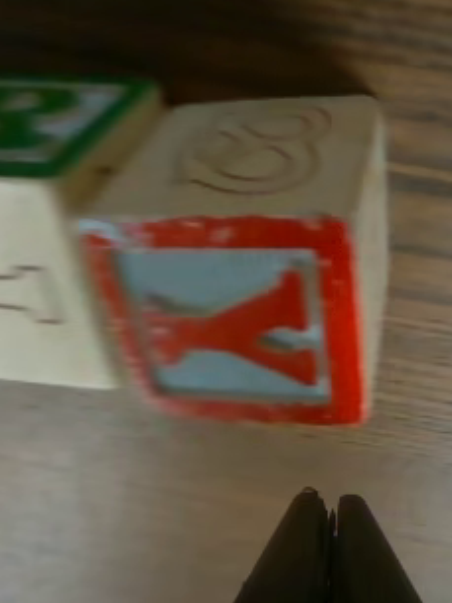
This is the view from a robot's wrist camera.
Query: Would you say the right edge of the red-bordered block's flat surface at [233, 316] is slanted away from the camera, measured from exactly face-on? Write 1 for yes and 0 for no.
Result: 0
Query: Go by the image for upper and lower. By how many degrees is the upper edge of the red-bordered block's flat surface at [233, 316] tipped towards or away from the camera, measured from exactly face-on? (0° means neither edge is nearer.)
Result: towards the camera by 40 degrees
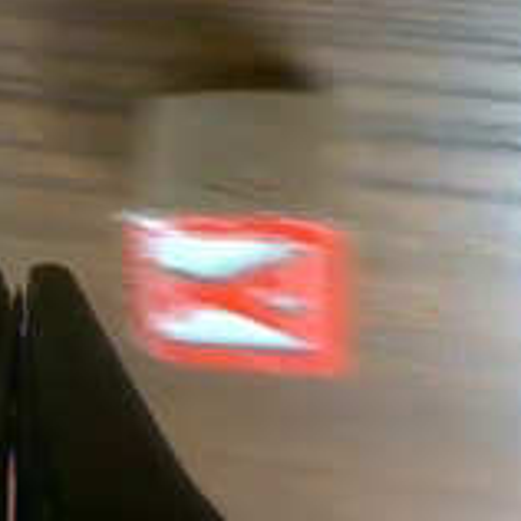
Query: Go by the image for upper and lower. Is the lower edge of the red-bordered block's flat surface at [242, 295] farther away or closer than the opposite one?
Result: farther away
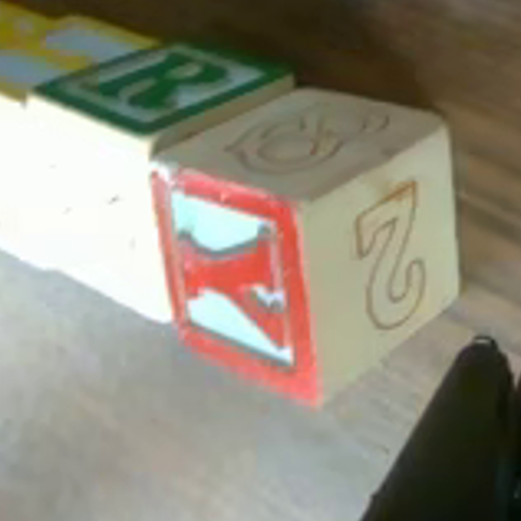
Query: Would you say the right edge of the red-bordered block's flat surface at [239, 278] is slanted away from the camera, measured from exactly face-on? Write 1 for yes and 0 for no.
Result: 0
